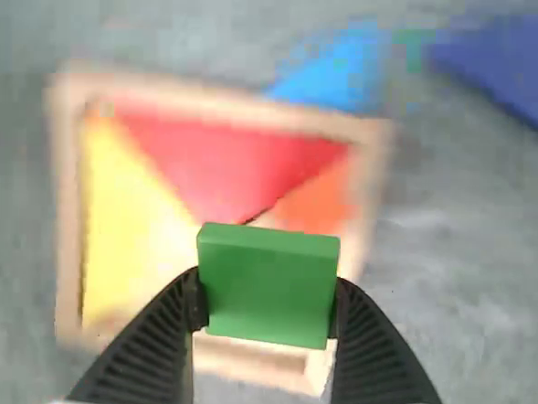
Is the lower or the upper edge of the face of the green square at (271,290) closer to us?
upper
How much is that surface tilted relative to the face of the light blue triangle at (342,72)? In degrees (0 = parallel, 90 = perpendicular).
14°
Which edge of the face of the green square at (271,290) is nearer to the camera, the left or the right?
right
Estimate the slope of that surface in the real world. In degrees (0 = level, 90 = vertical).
12°
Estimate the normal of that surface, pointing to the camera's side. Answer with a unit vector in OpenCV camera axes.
[-0.17, 0.41, -0.90]
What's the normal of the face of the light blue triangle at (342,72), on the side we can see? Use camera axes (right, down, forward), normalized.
[-0.08, 0.20, -0.98]
